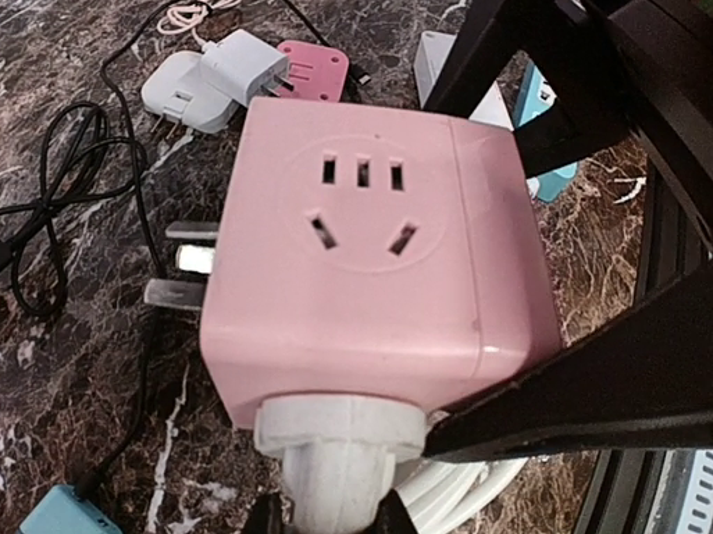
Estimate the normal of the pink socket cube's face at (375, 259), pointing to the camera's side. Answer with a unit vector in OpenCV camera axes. (0.15, -0.50, -0.85)
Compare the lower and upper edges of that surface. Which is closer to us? lower
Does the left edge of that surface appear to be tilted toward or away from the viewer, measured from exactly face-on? toward
